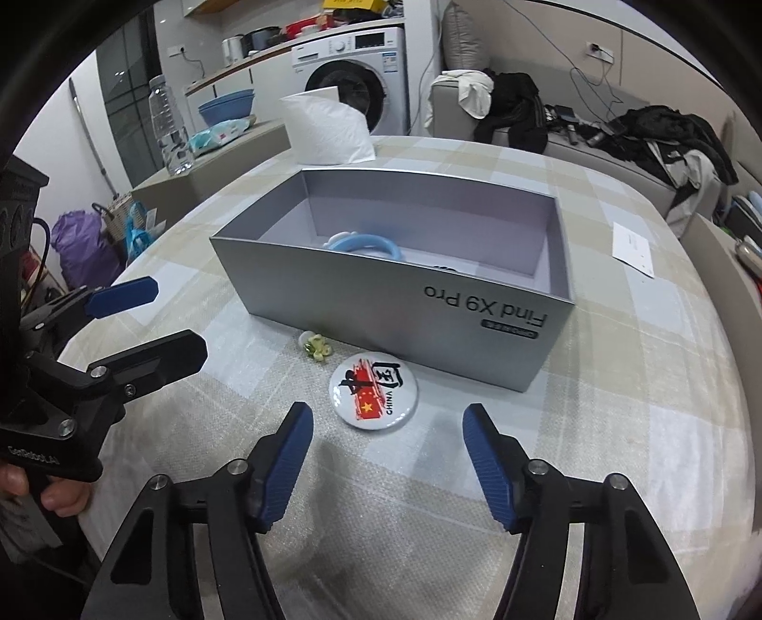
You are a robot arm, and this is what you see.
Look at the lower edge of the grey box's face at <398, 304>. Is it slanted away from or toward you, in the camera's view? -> Away
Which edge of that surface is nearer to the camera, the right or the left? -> Right
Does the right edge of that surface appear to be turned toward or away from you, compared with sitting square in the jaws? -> Toward
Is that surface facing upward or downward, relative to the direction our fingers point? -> Down
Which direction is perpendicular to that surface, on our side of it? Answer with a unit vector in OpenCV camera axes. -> [-0.39, 0.69, -0.61]
